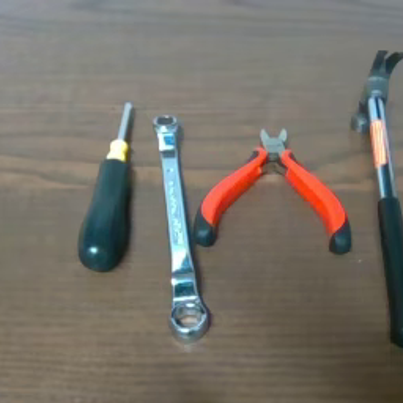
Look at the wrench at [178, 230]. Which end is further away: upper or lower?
upper
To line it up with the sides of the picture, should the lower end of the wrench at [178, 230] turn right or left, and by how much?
turn it 7 degrees left
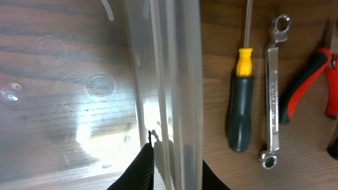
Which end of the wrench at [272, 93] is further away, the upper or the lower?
lower
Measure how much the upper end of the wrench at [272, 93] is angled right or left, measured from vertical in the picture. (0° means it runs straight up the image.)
1 degree right
